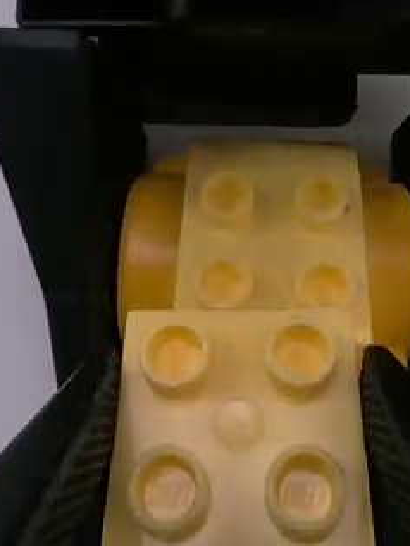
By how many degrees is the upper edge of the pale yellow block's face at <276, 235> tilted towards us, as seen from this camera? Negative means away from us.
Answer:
-22
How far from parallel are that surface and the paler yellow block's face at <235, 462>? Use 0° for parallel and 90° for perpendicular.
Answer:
1 deg.
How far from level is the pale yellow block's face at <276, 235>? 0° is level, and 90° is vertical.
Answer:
7 deg.
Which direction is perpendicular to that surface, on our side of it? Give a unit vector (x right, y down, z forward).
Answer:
[-0.02, -0.33, -0.94]
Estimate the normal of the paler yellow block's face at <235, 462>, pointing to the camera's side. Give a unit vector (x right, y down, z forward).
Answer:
[-0.04, -0.33, -0.94]
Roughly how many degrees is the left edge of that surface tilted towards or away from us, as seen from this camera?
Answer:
0 deg.
